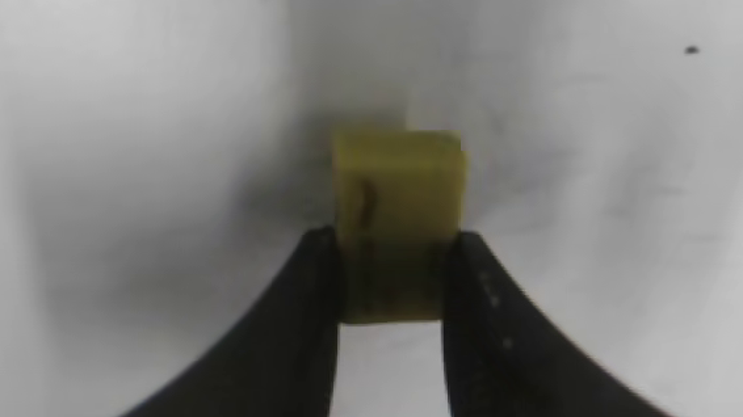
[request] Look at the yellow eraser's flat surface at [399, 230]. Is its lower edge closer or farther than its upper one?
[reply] Farther
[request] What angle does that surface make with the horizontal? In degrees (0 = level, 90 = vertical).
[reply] 7 degrees
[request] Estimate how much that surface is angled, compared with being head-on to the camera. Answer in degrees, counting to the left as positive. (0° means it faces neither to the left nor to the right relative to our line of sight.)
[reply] -4
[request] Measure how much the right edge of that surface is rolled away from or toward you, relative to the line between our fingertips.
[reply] 2 degrees away from me
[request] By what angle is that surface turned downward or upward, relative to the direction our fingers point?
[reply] 6 degrees downward
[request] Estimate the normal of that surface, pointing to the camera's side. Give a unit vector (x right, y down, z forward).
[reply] x=0.02, y=0.59, z=-0.81
